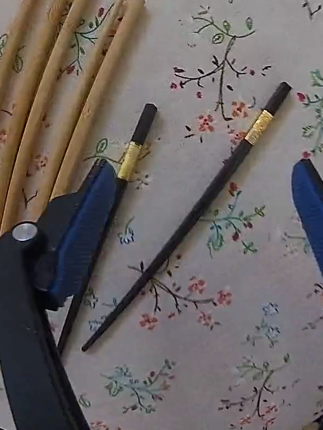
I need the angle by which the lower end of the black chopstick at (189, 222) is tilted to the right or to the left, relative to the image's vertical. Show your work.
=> Ends: lower (82, 350); upper (287, 84)
Result: to the left by 38°
